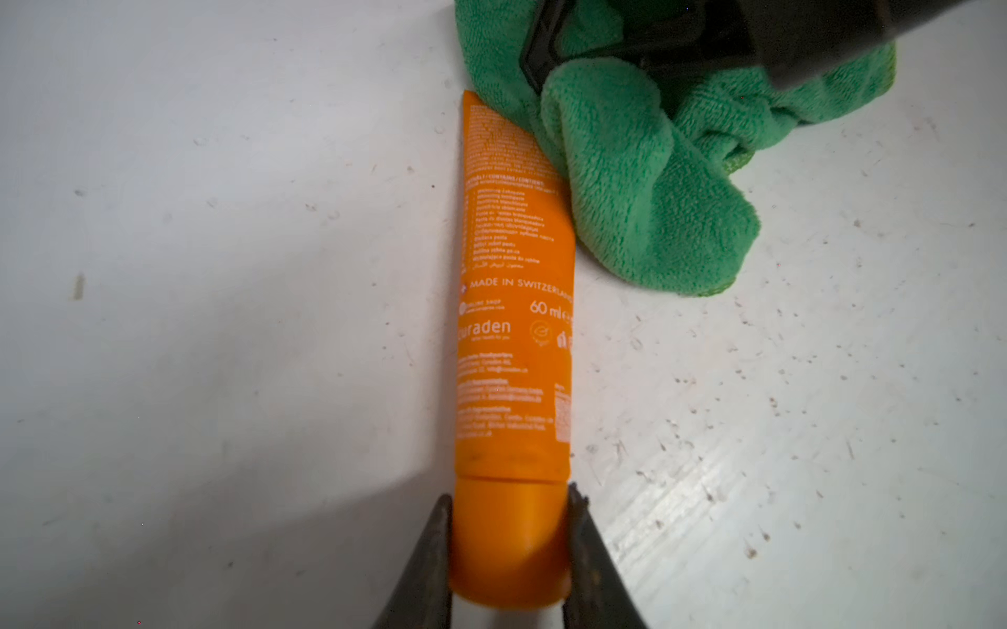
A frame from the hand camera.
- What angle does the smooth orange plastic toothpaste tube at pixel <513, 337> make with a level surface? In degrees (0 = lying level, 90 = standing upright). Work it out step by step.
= Ends: upper <515, 91>; lower <510, 608>
Axis, lower to upper (right, down, forward): x=0.02, y=-0.94, z=0.34
Up: x=0.09, y=-0.28, z=-0.96
Result: 4 degrees
